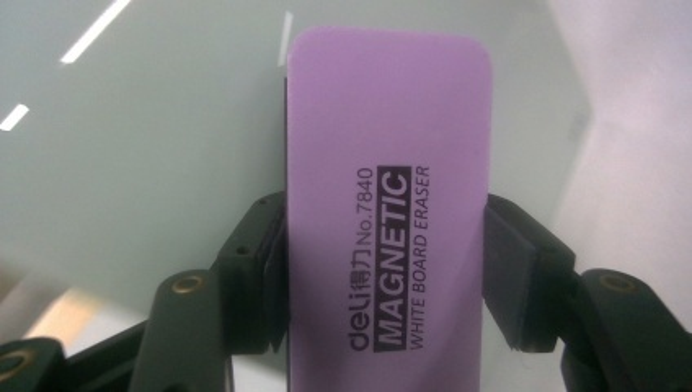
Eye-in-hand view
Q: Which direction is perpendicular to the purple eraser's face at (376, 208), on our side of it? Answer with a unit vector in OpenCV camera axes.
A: (0.10, -0.04, -0.99)
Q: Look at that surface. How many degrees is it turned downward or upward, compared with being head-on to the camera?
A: 0 degrees
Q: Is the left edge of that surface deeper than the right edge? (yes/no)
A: No
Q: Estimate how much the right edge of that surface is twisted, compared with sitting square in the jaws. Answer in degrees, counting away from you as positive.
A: 6
